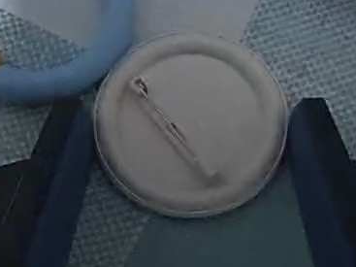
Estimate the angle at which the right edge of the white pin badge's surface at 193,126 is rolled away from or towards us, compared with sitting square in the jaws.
Towards by 1°.
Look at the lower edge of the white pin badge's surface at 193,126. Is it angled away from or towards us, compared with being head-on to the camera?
Towards.
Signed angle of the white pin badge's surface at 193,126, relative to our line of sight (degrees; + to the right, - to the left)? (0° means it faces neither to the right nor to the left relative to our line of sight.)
-1
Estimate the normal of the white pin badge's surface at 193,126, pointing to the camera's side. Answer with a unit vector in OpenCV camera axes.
(-0.04, -0.23, -0.97)
